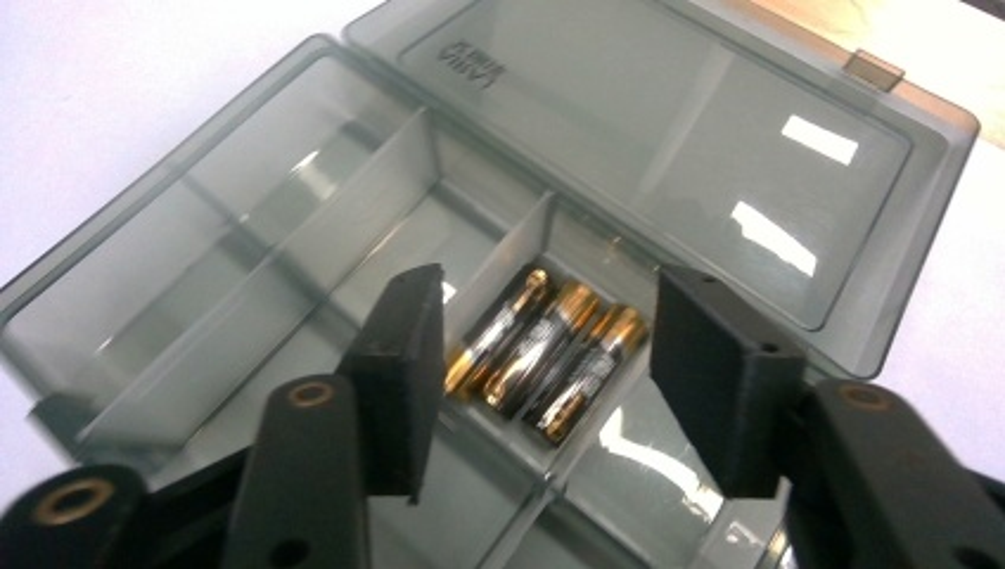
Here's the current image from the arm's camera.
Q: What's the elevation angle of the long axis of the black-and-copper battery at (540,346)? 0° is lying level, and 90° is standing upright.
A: 1°
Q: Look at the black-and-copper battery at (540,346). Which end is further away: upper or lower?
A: the upper end
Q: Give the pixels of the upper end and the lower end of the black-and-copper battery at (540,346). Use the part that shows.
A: (590,289) and (489,403)
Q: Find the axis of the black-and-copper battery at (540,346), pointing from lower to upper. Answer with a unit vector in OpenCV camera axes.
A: x=0.67, y=-0.71, z=0.23
